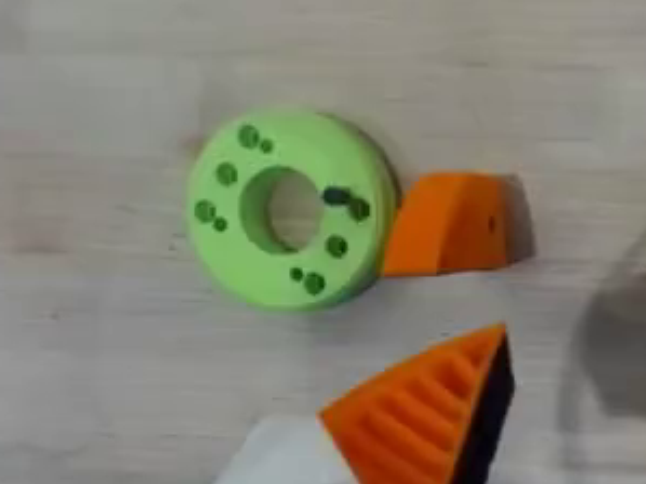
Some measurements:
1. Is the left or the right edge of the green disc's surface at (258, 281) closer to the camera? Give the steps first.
Normal (right, down, forward): [-0.46, 0.01, -0.89]
Result: the right edge
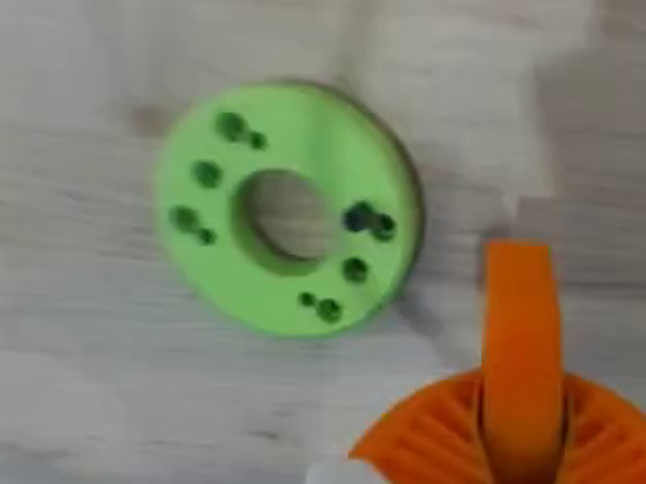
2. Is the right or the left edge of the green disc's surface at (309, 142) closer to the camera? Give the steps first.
Normal (right, down, forward): [-0.27, 0.31, -0.91]
Result: the right edge
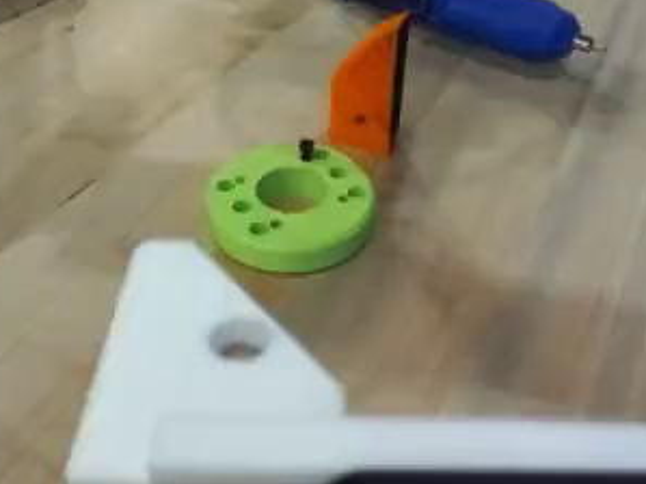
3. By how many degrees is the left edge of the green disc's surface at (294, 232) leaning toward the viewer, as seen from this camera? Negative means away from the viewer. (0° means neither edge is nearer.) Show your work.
Normal (right, down, forward): [0.03, -0.71, -0.70]
Result: 0
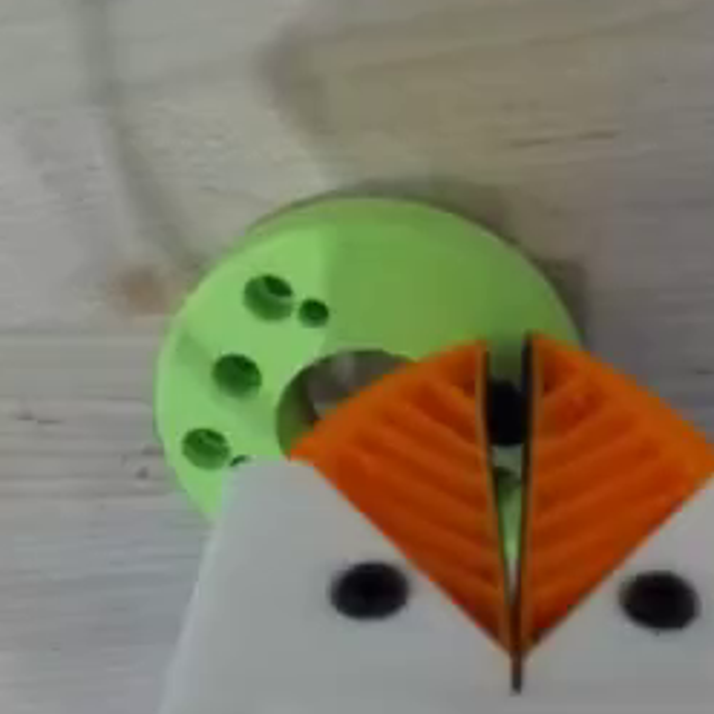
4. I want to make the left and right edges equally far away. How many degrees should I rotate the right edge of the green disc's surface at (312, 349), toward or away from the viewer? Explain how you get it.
Normal (right, down, forward): [-0.25, 0.32, -0.91]
Result: turn it away from the viewer by 18 deg
